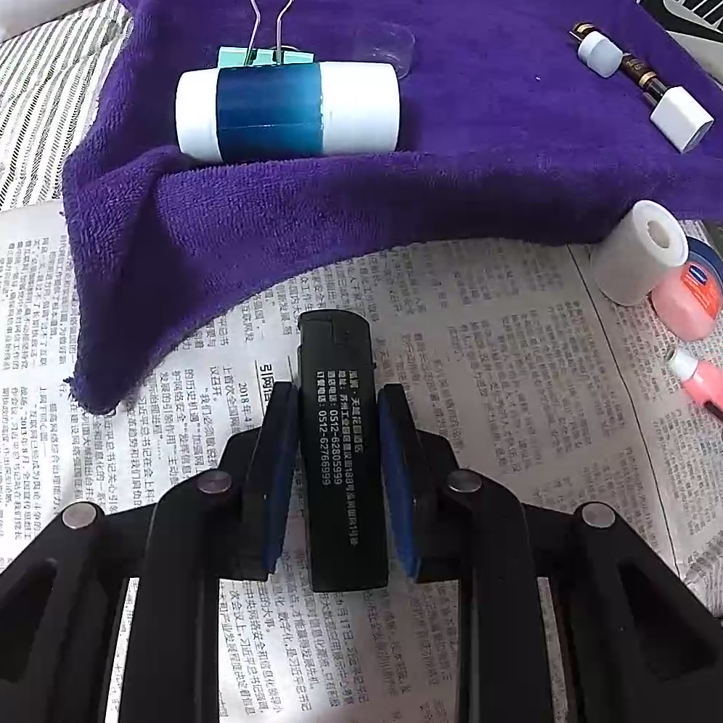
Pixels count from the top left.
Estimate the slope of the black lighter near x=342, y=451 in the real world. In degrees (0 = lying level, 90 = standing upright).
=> 1°
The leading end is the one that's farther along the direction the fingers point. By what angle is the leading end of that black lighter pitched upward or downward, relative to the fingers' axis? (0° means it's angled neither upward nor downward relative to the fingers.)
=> up by 48°
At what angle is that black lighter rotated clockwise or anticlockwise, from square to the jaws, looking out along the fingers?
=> anticlockwise by 5°
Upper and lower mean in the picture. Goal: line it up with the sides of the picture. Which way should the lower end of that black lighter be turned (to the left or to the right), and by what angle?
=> turn it left by 4°
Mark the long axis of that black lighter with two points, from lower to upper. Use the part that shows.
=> x=352, y=591 and x=332, y=308
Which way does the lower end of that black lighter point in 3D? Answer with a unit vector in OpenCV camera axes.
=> x=0.09, y=0.95, z=-0.29
